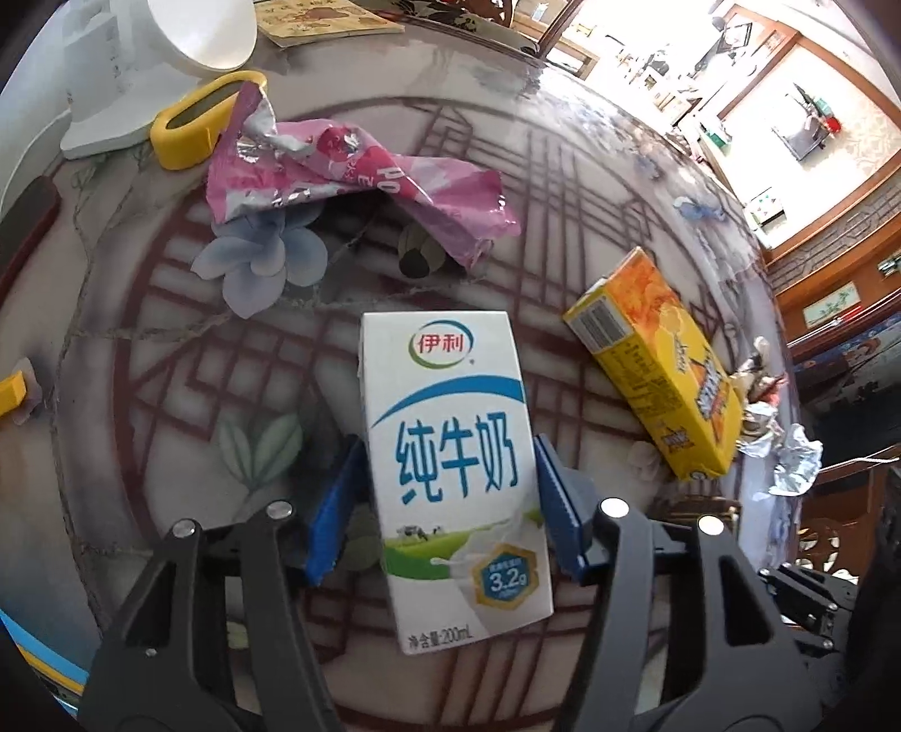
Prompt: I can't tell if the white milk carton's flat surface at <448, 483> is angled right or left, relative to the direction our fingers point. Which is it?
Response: Right.

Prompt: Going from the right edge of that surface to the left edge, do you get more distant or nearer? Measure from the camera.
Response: Nearer.

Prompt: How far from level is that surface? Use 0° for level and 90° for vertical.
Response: 4 degrees.

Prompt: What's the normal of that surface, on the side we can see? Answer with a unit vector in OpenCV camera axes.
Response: x=0.24, y=-0.26, z=-0.93

